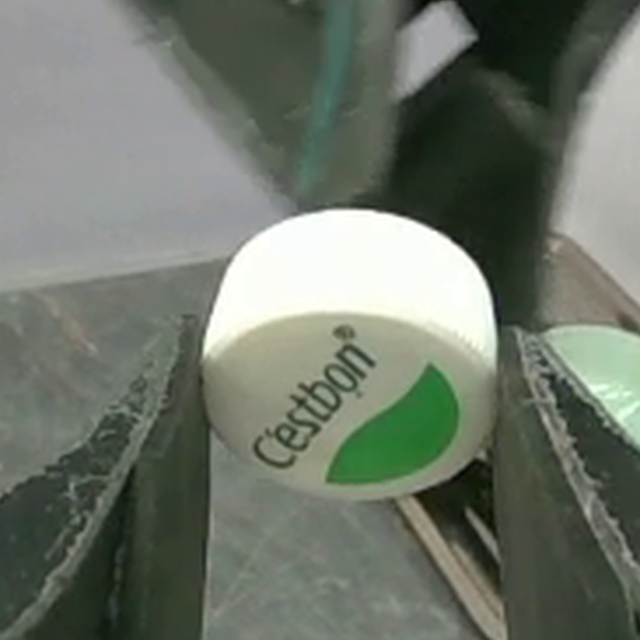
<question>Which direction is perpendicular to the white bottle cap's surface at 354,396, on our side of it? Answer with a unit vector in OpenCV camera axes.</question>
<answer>[-0.04, 0.68, -0.74]</answer>
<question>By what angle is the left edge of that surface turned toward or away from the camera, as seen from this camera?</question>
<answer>Away by 2 deg.</answer>
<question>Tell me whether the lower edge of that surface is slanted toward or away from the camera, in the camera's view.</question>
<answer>Away.</answer>
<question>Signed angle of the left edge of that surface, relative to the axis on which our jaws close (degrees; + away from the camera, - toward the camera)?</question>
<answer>1</answer>
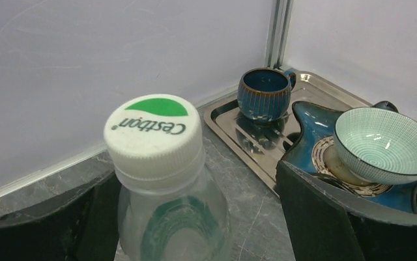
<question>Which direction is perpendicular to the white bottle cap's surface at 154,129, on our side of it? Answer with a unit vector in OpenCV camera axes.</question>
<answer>[-0.02, -0.69, -0.73]</answer>
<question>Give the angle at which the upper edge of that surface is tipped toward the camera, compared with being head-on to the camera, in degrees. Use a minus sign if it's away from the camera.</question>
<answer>-44</answer>
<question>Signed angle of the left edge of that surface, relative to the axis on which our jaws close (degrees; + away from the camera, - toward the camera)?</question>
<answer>1</answer>
